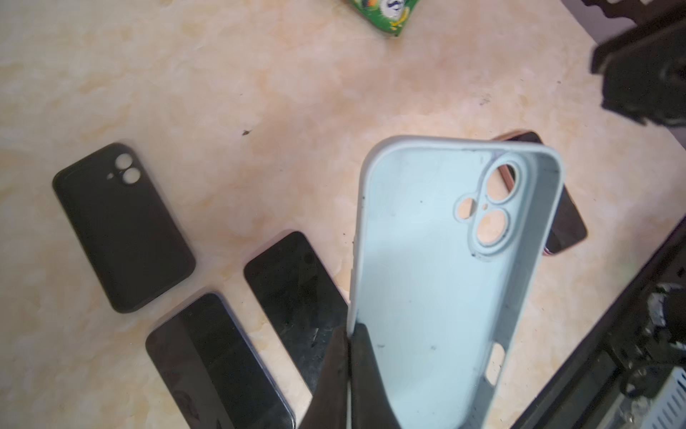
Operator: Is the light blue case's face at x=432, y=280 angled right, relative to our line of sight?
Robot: yes
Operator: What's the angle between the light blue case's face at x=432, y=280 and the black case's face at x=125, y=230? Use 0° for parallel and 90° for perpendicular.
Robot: 30°
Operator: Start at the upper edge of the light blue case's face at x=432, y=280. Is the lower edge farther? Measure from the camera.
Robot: yes
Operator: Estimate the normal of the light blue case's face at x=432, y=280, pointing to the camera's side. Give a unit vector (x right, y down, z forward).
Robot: (0.20, 0.30, -0.93)
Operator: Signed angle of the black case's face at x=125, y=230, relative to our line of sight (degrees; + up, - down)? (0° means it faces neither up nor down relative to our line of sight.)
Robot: 11
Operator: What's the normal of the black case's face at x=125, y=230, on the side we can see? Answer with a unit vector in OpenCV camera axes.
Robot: (0.15, -0.21, -0.97)
